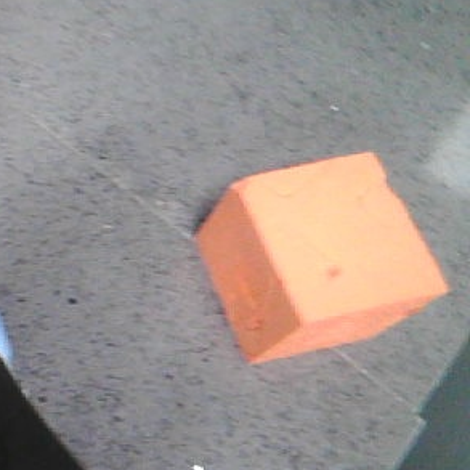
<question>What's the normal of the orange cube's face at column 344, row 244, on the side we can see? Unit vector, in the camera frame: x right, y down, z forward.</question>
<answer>[0.32, -0.42, -0.85]</answer>
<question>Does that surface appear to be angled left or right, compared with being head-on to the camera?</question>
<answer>right</answer>
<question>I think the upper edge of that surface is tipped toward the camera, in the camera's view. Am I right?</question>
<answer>no</answer>
